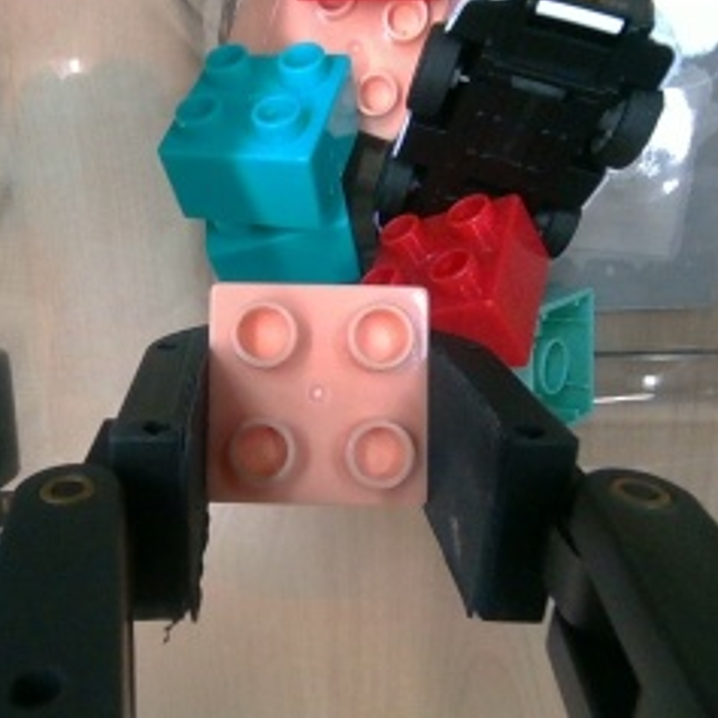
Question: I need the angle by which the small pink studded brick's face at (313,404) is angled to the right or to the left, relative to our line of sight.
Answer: Right by 3°.

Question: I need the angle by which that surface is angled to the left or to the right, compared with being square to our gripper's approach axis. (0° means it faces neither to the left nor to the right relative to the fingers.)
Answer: Left by 3°.

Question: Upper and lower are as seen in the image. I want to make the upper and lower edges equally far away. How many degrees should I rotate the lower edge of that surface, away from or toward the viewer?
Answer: Turn it toward the viewer by 6°.

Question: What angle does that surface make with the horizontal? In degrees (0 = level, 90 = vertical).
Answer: 11°.

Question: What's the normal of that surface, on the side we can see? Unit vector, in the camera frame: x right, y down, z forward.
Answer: x=0.13, y=0.04, z=-0.99

